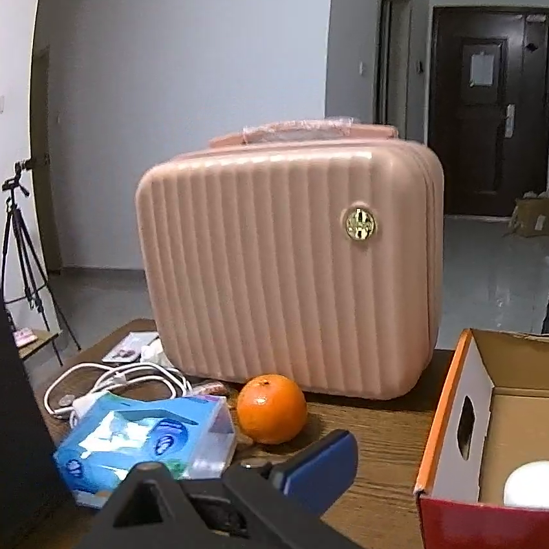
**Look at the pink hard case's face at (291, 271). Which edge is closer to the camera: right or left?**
Right.

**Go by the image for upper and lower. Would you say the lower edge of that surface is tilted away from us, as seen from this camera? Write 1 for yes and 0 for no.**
1

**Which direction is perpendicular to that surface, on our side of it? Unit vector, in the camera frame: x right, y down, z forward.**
[-0.46, 0.31, -0.83]

